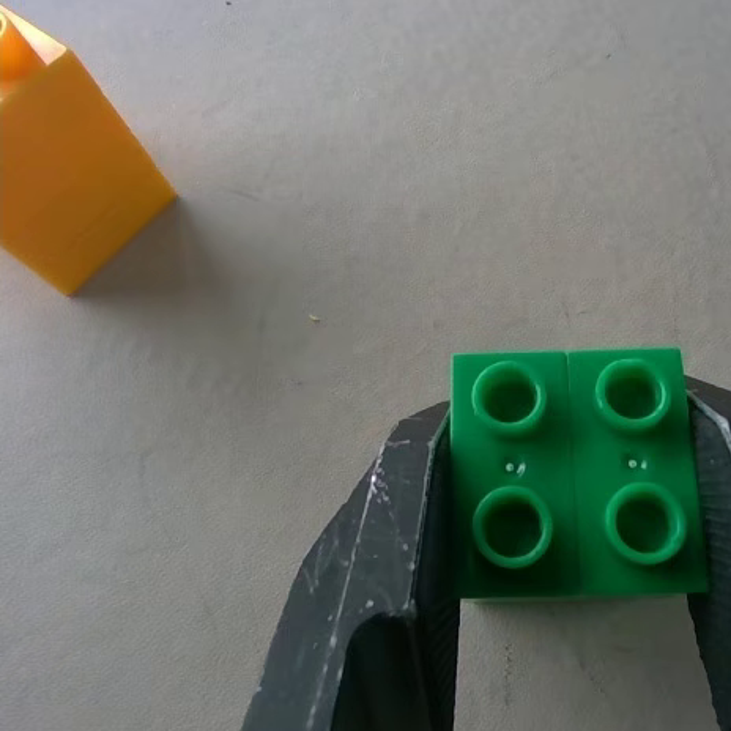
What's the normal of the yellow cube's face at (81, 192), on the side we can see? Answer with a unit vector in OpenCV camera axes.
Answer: x=0.69, y=0.56, z=-0.45
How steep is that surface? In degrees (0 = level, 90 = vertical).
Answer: 87 degrees.
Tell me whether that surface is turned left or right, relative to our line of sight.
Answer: Right.
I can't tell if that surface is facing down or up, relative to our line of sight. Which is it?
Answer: Down.
